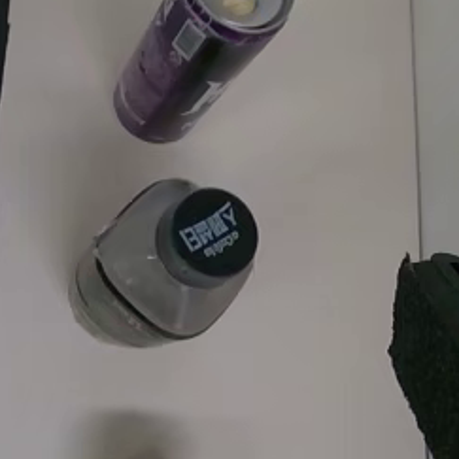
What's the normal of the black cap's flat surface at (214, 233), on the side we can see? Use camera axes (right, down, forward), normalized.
(0.36, -0.26, -0.90)
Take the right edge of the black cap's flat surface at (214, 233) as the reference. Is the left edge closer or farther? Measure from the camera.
Closer.
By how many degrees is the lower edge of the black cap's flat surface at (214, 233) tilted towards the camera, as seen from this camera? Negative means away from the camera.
16
